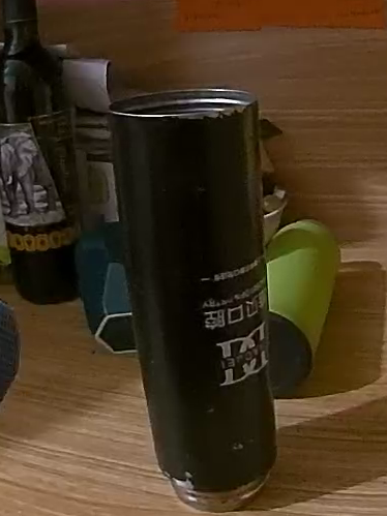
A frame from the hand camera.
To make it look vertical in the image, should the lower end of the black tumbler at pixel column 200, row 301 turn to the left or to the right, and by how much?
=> Turn it 6° left.
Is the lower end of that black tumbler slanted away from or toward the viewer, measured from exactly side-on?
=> Away.
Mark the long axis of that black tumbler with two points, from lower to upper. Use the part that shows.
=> column 226, row 509 and column 181, row 91
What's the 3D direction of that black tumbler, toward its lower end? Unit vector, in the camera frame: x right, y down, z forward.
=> x=0.09, y=0.92, z=0.38
